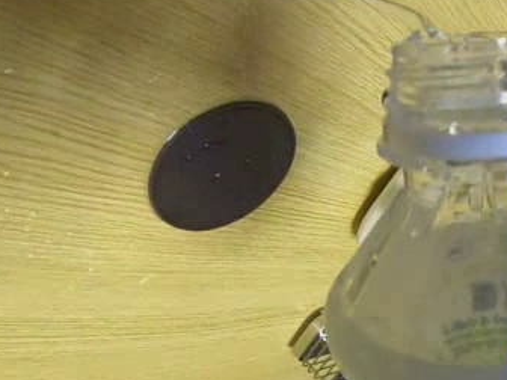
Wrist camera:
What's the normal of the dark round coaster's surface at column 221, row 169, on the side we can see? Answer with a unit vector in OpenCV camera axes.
(0.46, 0.66, -0.60)
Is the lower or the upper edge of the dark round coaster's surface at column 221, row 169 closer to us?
upper
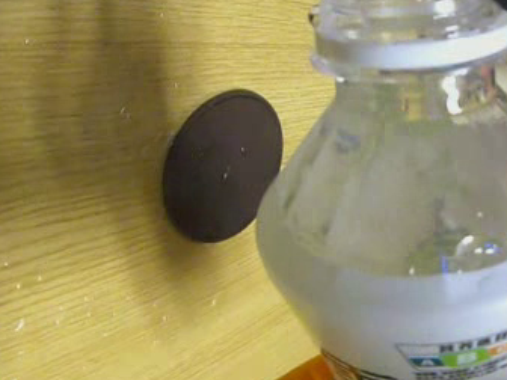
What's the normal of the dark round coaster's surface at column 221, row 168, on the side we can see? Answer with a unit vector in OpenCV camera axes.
(0.74, 0.38, -0.55)
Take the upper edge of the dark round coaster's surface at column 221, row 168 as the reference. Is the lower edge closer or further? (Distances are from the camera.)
further
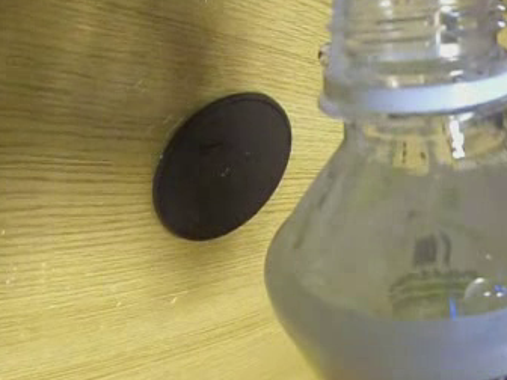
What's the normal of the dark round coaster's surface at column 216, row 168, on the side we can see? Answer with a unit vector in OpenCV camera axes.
(0.62, 0.54, -0.57)
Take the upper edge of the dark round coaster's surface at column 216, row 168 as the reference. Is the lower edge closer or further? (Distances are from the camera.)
further
